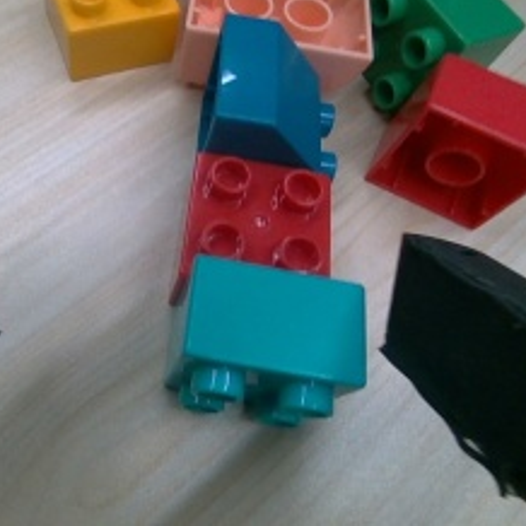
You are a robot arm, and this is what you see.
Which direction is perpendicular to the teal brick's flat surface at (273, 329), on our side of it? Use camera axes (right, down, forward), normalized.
(0.27, -0.34, -0.90)
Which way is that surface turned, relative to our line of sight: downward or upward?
up
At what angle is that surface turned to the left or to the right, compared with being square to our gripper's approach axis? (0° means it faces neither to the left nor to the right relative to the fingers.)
5° right
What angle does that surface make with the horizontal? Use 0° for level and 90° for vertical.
2°
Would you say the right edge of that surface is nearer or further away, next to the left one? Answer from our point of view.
further away
